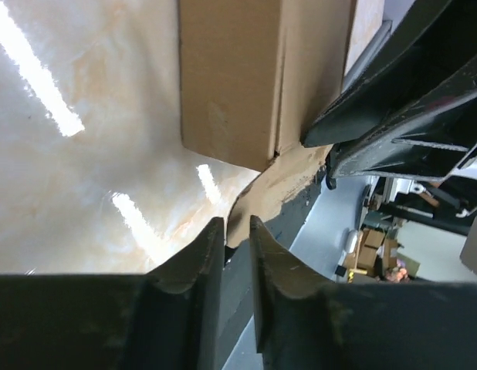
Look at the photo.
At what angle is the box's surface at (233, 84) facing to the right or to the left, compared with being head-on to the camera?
Left by 36°

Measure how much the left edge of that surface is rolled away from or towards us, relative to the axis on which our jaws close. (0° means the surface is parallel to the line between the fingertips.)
Away by 34°

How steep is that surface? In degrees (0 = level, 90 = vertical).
90°

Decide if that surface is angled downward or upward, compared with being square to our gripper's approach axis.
Up

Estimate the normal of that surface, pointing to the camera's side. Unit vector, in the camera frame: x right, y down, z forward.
[-0.57, 0.33, -0.75]

